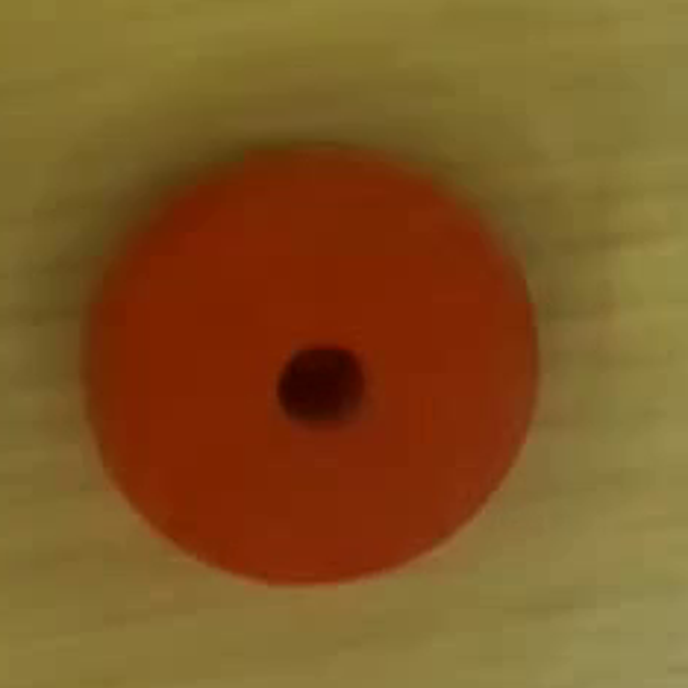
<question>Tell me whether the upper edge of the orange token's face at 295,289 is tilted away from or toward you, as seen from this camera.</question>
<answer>Toward</answer>
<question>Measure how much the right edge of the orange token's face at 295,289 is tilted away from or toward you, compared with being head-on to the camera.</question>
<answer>Away by 10 degrees</answer>
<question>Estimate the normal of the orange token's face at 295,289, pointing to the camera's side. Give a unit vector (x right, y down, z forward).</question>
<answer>[0.19, 0.34, -0.92]</answer>
